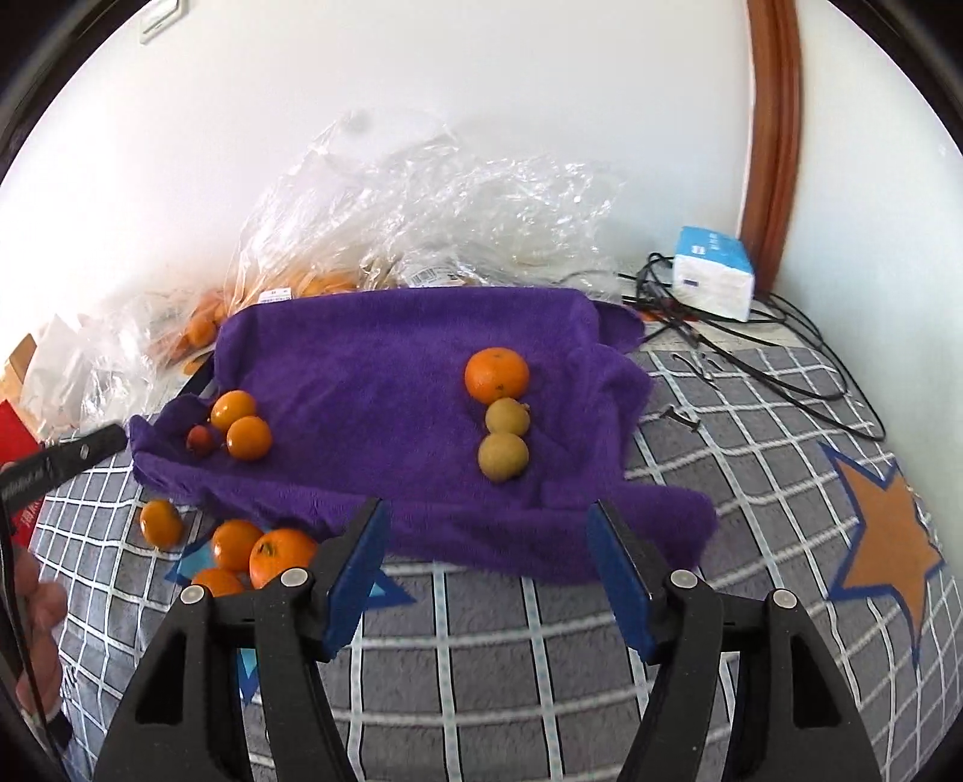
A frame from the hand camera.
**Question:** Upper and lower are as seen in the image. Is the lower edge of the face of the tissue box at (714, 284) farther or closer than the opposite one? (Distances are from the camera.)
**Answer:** farther

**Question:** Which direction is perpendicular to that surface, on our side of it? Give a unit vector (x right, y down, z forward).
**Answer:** (-0.51, 0.56, -0.65)

